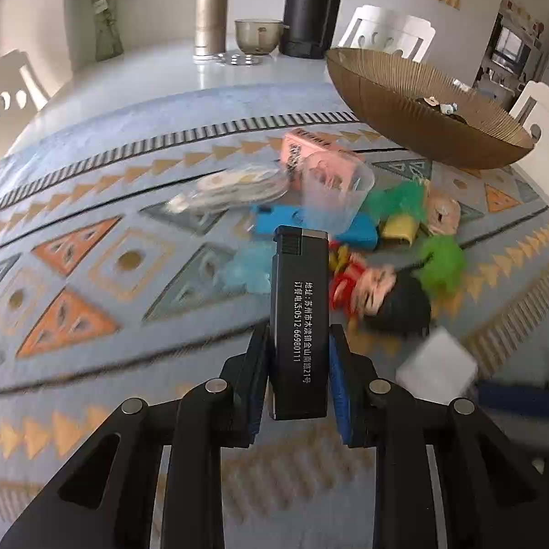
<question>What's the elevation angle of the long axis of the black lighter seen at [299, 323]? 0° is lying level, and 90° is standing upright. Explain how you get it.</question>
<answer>Ends: upper [298, 226]; lower [299, 420]
Axis, lower to upper (right, down, forward): x=0.01, y=-0.99, z=0.16
Up: x=0.05, y=-0.54, z=-0.84
Result: 24°.</answer>
